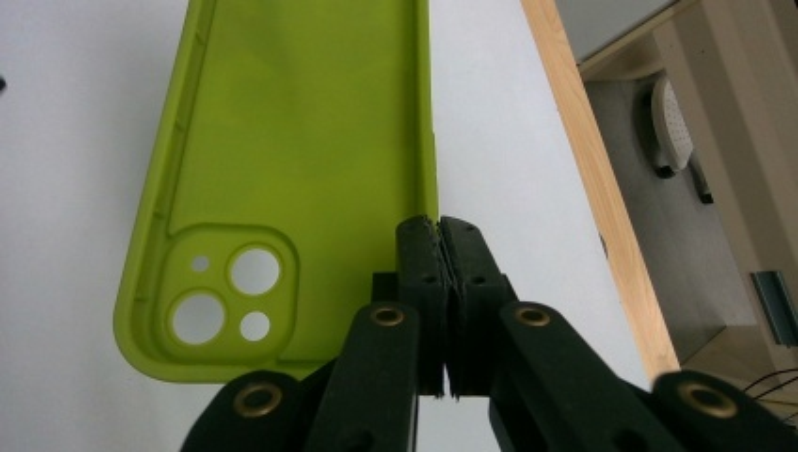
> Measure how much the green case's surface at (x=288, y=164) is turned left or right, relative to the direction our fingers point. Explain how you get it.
Normal (right, down, forward): (0.14, -0.29, -0.95)
Fingers: (-0.01, -0.31, 0.95)
Result: 9° right
